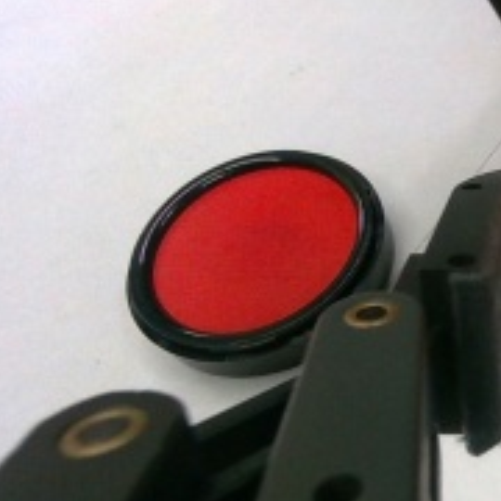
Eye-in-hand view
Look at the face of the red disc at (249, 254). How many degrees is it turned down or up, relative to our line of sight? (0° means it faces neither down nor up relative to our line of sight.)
38° up
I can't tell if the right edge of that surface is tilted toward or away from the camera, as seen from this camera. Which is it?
toward
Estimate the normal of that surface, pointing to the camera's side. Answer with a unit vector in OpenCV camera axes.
(-0.41, -0.57, -0.71)
